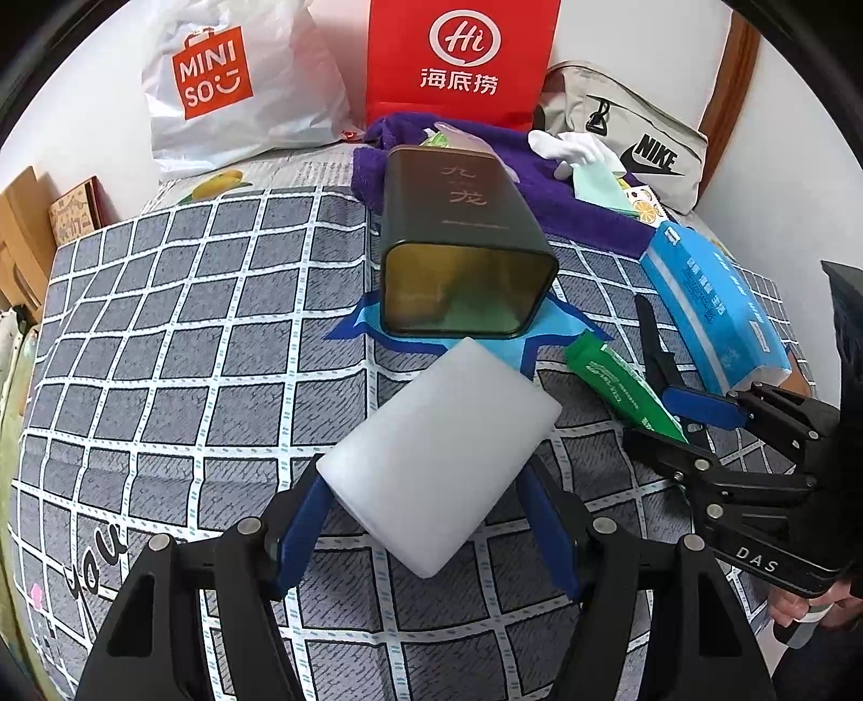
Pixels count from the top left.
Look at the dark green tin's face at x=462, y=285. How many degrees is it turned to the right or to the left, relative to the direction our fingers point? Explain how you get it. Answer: Normal (right, down, forward): (0.08, 0.81, -0.58)
Fingers: (-0.03, -0.19, 0.98)
Result: Right by 6 deg
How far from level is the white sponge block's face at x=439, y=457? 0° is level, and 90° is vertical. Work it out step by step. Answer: Normal (right, down, forward): (0.15, -0.62, -0.77)
Up: (0.13, -0.59, -0.80)
Result: 3 deg
